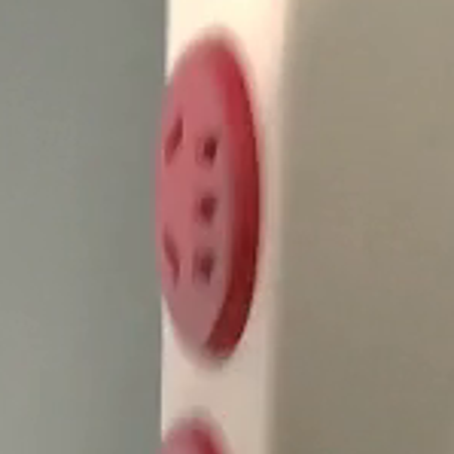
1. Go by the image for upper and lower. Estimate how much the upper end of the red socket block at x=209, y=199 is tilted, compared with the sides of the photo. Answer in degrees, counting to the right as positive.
1
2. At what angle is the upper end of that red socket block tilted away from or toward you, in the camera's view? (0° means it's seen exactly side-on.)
toward me by 2 deg
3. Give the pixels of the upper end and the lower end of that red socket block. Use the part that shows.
x=211, y=34 and x=207, y=357
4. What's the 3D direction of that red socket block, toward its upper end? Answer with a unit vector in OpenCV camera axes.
[0.02, -1.00, -0.06]
